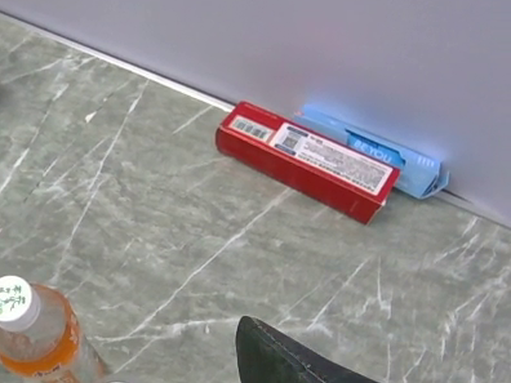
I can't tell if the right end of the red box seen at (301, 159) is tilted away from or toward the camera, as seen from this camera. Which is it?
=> Toward
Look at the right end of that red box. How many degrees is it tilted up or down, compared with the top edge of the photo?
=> 26 deg down
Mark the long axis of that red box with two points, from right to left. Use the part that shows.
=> (386, 200) and (222, 120)
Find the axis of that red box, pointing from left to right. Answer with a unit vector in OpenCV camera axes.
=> [0.86, 0.48, -0.18]
